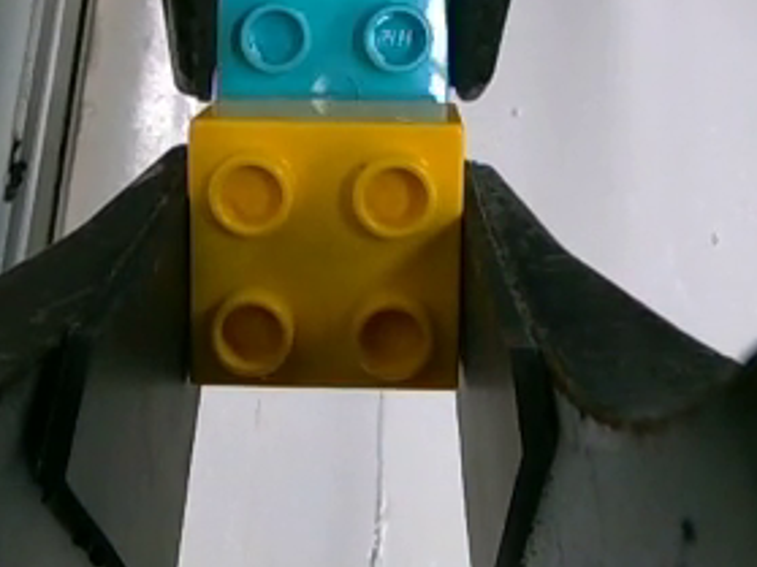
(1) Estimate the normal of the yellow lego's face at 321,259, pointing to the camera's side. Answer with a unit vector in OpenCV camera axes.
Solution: (0.01, 0.25, -0.97)
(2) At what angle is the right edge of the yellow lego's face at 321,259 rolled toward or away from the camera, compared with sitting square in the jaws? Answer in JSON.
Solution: {"direction": "away", "degrees": 1}
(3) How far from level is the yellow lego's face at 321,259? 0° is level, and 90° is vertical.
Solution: 38°
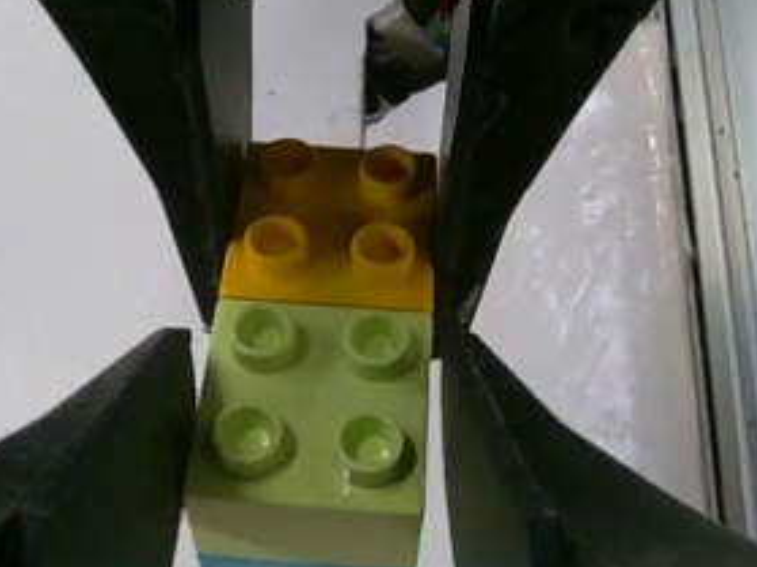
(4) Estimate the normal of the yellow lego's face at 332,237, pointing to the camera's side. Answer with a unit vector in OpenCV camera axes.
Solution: (0.03, -0.58, -0.82)
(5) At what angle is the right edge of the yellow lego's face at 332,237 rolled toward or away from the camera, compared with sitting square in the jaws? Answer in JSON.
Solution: {"direction": "away", "degrees": 1}
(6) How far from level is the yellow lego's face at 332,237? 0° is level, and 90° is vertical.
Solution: 38°
